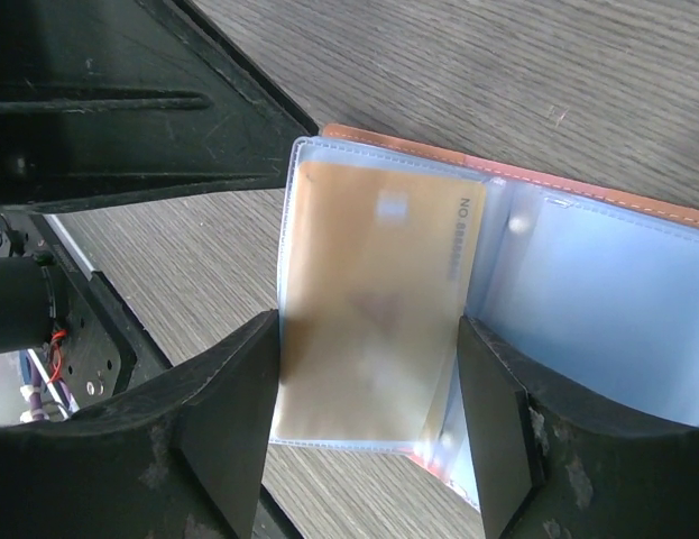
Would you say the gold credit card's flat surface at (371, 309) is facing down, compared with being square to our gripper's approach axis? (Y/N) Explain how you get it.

Normal (right, down, forward): x=0.11, y=0.26, z=-0.96
Fingers: x=0.04, y=-0.77, z=0.64
Result: N

